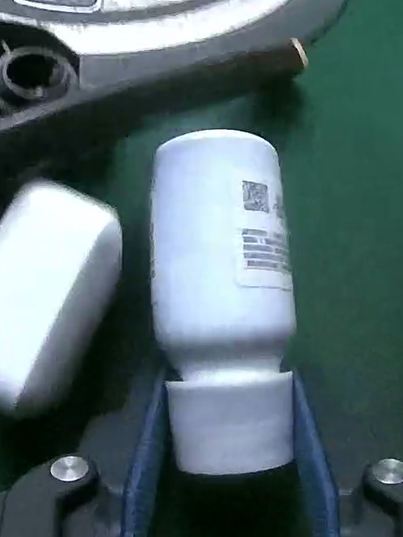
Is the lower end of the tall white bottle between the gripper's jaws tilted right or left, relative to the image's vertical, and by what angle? Right by 4 degrees.
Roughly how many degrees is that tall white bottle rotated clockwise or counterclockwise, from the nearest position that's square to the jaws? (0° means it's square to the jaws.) Counterclockwise by 5 degrees.
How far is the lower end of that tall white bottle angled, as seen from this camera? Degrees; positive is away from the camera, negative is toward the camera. -7
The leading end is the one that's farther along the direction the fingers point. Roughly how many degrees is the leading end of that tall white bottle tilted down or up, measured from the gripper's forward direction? Up by 62 degrees.
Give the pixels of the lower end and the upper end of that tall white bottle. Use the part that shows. column 236, row 477 and column 211, row 130
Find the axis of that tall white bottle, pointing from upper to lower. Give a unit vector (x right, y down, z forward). [0.06, 0.98, -0.18]
